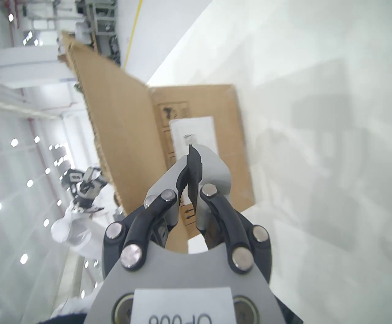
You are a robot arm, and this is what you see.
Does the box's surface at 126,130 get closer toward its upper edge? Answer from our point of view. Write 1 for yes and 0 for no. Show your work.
Normal (right, down, forward): x=0.95, y=-0.11, z=-0.29
Result: 0

